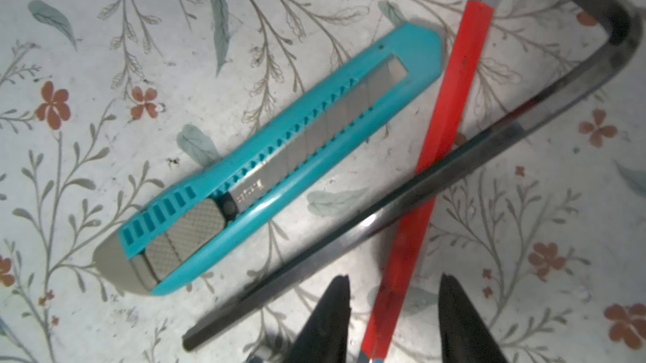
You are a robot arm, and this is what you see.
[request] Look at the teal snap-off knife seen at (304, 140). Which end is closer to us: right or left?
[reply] right
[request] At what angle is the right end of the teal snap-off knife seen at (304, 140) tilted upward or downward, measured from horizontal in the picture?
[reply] 39 deg up
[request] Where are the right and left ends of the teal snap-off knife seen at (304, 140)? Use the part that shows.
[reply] (437, 33) and (117, 290)
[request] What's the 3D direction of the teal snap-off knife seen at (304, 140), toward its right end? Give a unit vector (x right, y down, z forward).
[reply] [0.75, -0.56, -0.34]
